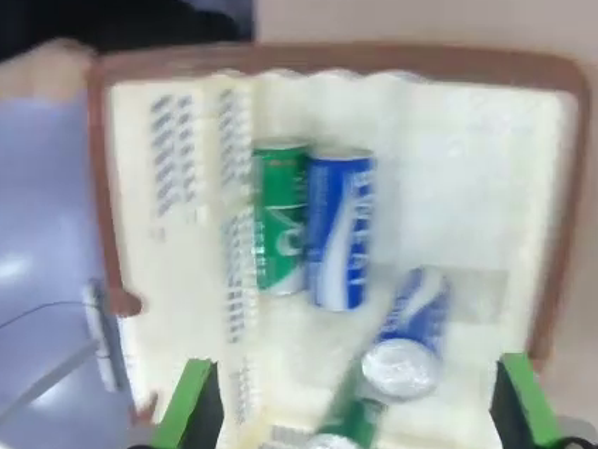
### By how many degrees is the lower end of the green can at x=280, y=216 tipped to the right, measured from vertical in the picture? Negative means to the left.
0

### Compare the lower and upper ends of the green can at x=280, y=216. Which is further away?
lower

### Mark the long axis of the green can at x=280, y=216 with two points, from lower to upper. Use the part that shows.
x=280, y=294 and x=280, y=138

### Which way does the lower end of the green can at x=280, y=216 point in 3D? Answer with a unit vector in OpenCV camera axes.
[-0.01, 0.93, 0.36]

